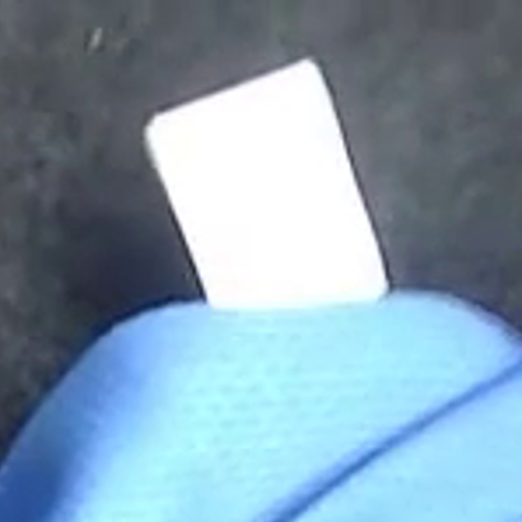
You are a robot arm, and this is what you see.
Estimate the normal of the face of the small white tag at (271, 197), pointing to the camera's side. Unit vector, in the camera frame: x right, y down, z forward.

x=0.20, y=0.00, z=-0.98

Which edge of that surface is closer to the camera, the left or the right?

left

